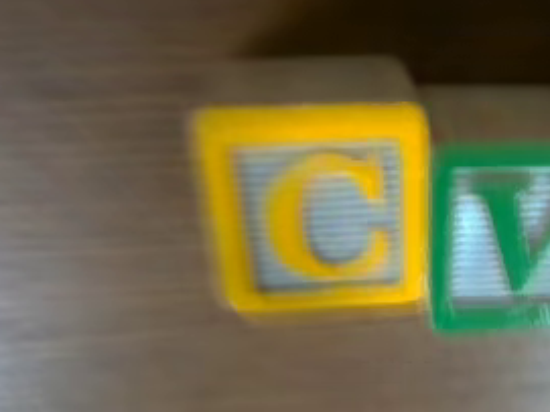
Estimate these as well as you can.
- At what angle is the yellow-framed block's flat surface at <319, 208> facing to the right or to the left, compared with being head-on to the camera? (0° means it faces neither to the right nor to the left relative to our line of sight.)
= left by 3°
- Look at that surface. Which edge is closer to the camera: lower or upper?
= upper
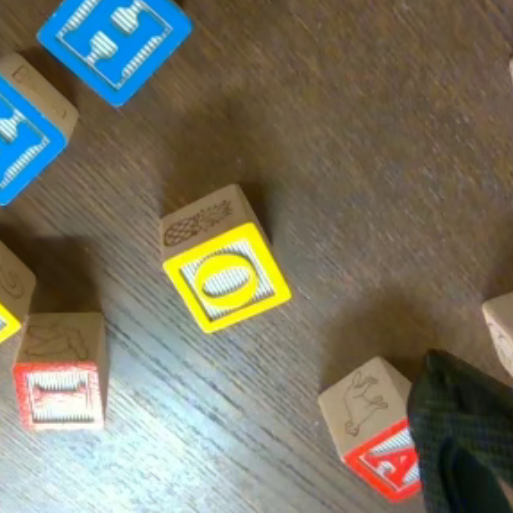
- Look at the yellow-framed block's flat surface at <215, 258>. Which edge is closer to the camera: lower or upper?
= upper
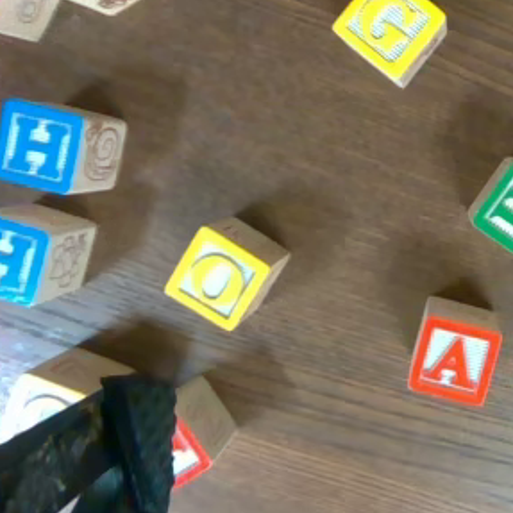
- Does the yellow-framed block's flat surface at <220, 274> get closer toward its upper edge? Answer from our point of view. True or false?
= true
